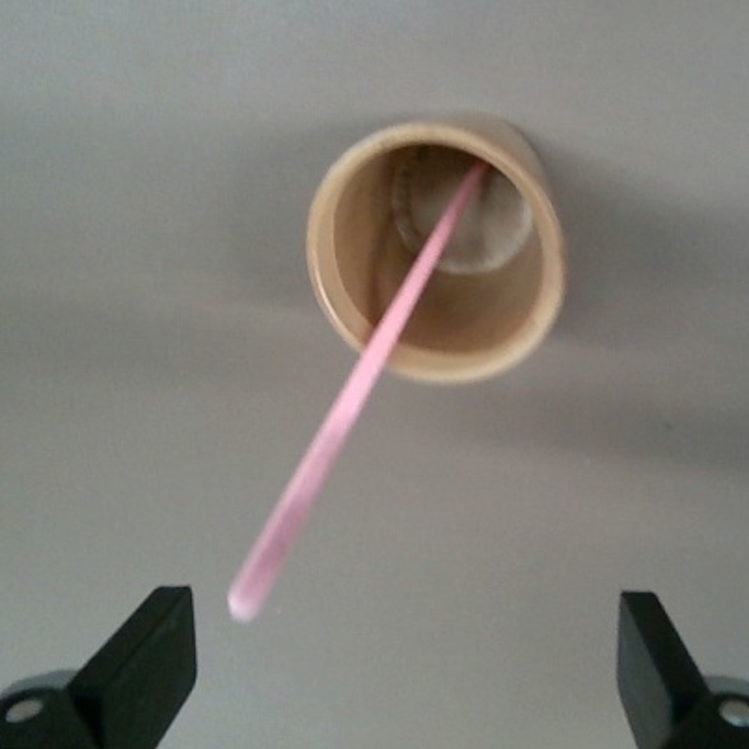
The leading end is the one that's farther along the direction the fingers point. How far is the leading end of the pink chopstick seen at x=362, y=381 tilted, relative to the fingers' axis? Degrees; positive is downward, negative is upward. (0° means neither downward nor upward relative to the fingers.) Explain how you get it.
Ends: upper x=481, y=160; lower x=234, y=619
Axis, lower to upper (right, down, forward): x=0.38, y=-0.73, z=0.56
Fingers: x=0.11, y=-0.15, z=0.98
Result: -42
